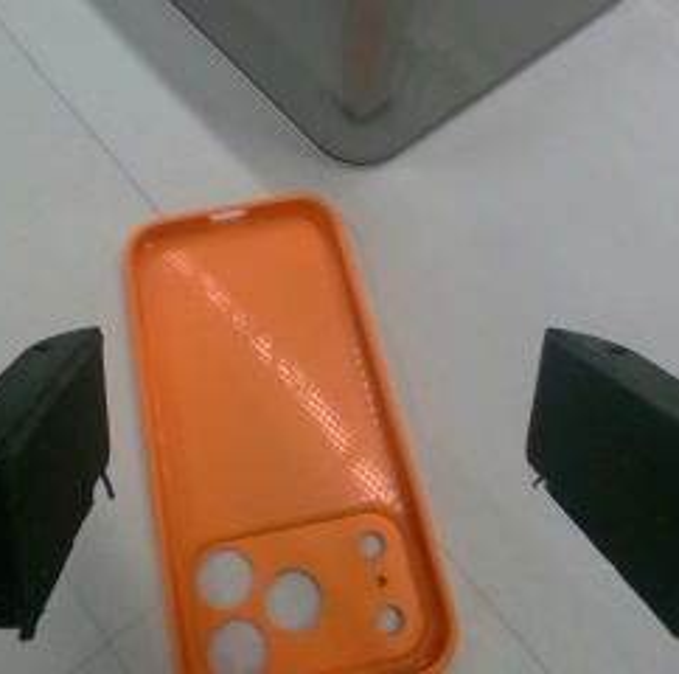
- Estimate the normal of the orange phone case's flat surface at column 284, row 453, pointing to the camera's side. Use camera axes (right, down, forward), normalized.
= [0.07, -0.36, -0.93]
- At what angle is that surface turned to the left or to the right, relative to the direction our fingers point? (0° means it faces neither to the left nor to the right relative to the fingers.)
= left by 4°
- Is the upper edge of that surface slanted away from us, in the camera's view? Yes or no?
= yes
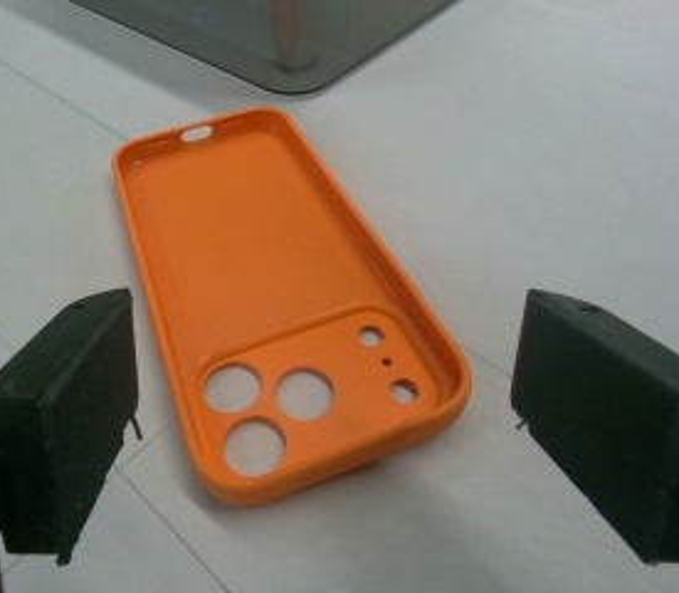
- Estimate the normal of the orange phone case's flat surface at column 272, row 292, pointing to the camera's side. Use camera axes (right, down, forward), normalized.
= [0.00, -0.61, -0.79]
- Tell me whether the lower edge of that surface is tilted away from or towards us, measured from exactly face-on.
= towards
